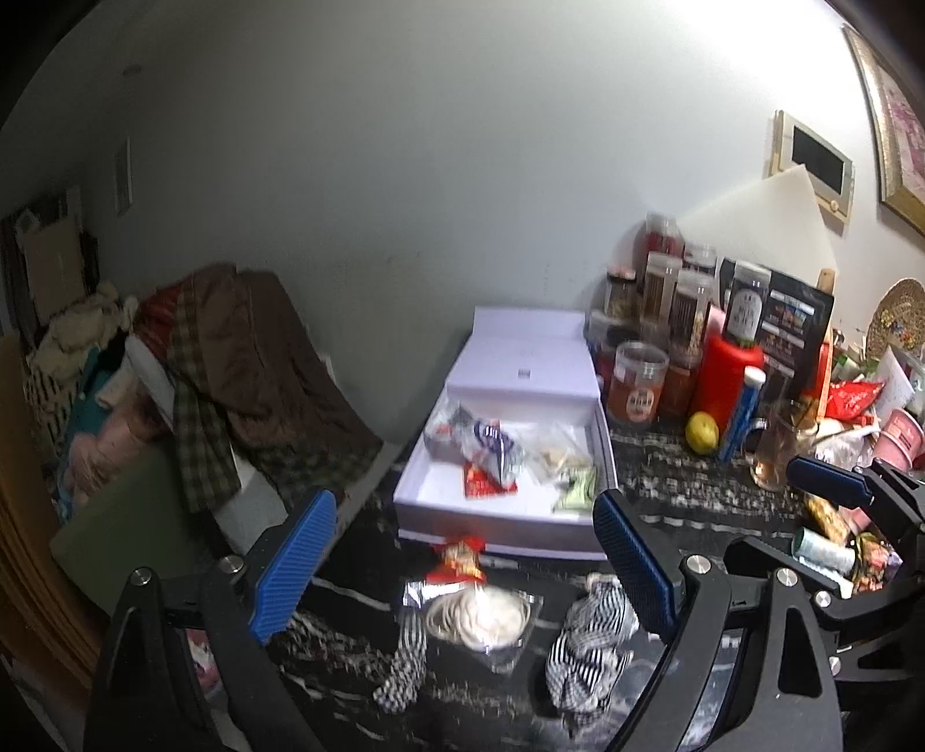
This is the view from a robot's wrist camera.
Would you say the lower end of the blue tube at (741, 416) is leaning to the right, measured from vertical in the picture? nope
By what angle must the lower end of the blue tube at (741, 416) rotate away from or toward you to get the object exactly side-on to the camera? turn it 26 degrees toward me
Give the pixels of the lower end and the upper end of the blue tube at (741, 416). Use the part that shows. (721, 462) and (758, 368)
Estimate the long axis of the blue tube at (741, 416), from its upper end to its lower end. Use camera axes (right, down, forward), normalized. x=0.03, y=0.88, z=0.47
